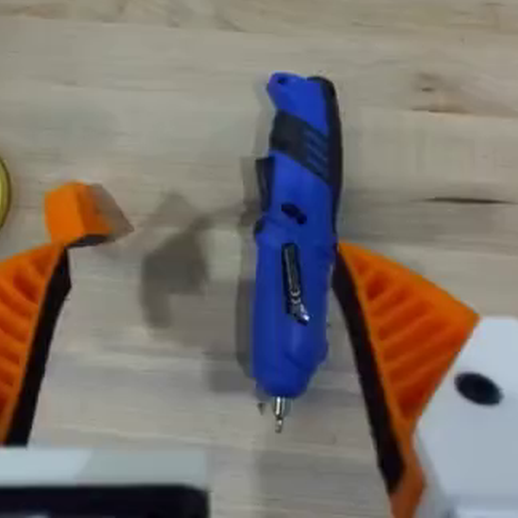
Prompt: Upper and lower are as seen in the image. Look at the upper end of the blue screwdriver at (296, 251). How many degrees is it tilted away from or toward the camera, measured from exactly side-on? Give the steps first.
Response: Ends: upper (310, 74); lower (282, 431)
Axis, lower to upper (right, down, forward): x=0.08, y=-1.00, z=-0.01
Result: 0 degrees

